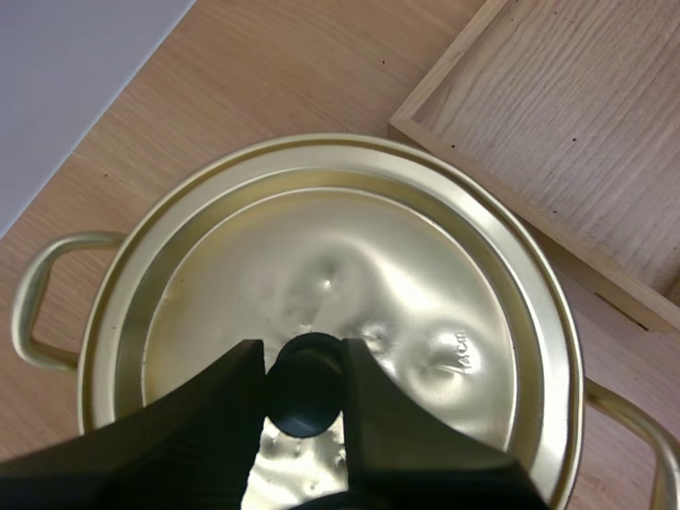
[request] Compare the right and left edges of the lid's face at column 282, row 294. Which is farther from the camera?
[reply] the left edge
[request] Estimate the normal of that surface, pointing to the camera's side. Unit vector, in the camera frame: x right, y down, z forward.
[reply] (-0.10, -0.08, -0.99)
